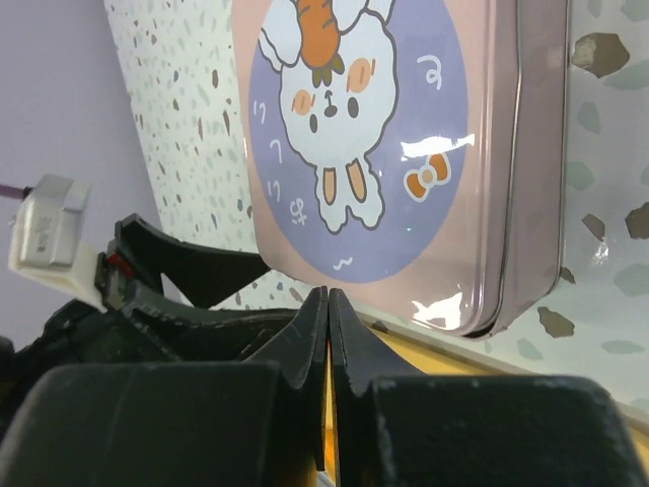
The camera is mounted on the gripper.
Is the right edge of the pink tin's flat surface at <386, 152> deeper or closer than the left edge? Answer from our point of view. closer
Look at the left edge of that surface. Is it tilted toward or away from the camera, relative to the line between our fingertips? away
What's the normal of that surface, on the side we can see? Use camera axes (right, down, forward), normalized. x=-0.78, y=0.21, z=-0.59
